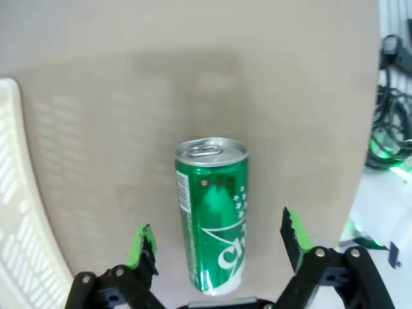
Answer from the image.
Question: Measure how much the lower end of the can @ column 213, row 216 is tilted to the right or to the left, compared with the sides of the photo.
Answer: 1 degree to the right.

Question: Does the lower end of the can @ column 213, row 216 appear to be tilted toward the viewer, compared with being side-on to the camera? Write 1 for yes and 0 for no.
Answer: 0

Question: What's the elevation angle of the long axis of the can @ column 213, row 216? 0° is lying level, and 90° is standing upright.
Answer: 2 degrees.

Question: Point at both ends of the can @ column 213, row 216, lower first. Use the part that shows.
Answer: column 214, row 295 and column 212, row 138

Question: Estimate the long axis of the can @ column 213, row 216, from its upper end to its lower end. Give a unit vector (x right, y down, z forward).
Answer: [0.02, 0.95, 0.31]

